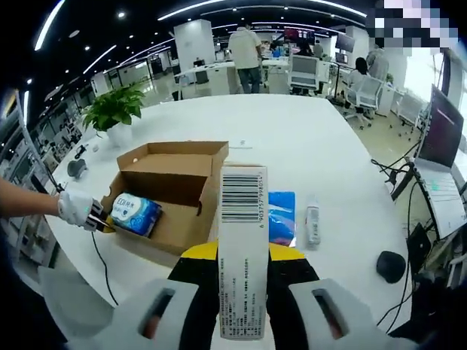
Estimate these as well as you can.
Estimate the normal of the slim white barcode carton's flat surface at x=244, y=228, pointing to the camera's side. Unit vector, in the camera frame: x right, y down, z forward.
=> x=0.00, y=-0.28, z=-0.96
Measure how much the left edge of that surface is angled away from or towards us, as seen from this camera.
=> 4° towards us
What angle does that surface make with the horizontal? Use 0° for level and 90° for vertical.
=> 29°
